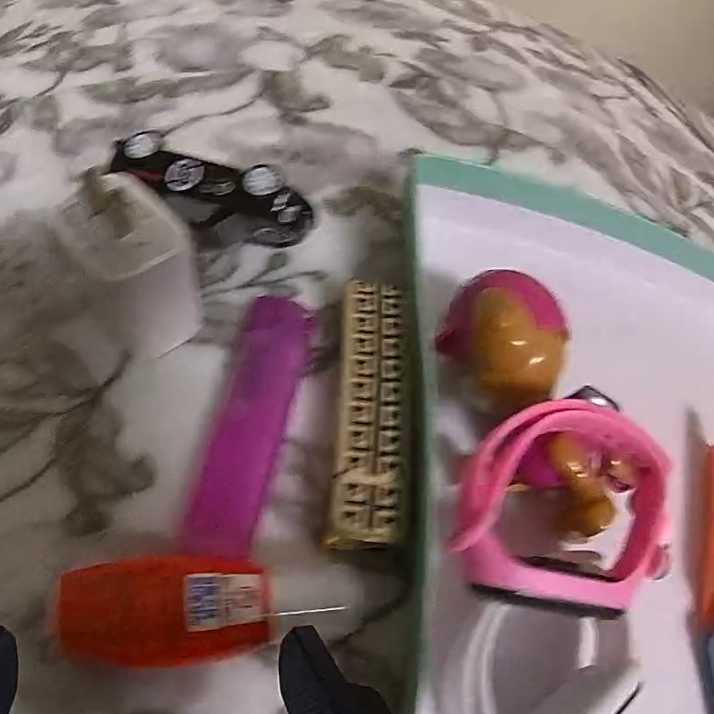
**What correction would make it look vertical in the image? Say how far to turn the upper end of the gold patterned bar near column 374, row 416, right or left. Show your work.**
Ends: upper column 375, row 280; lower column 364, row 552
Result: Turn it left by 2 degrees

